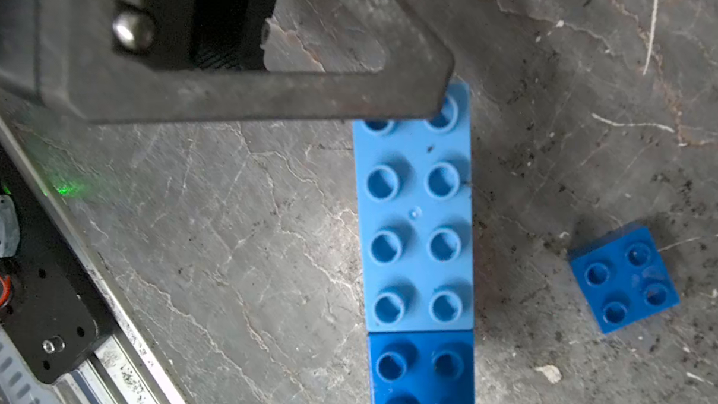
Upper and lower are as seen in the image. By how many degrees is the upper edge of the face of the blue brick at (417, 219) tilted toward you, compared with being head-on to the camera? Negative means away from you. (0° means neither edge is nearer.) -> 5
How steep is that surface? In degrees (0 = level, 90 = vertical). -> 11 degrees
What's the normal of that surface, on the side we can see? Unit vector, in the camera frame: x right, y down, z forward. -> [-0.24, 0.04, -0.97]
